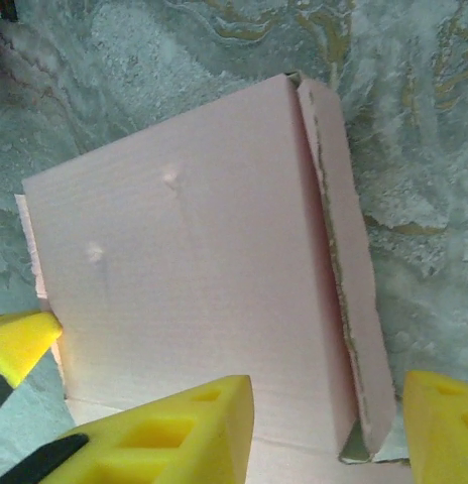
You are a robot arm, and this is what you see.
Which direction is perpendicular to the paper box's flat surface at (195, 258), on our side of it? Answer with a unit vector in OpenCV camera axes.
(-0.69, 0.11, -0.72)

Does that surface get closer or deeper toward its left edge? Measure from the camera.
deeper

